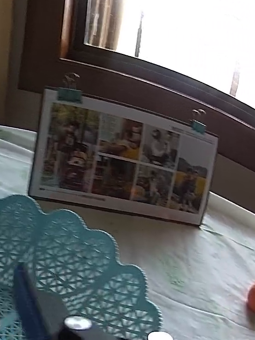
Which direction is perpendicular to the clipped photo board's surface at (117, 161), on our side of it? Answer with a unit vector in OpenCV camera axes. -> [0.40, 0.13, -0.91]
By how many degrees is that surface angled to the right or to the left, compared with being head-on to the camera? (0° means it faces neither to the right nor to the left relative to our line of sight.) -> To the right by 22 degrees.
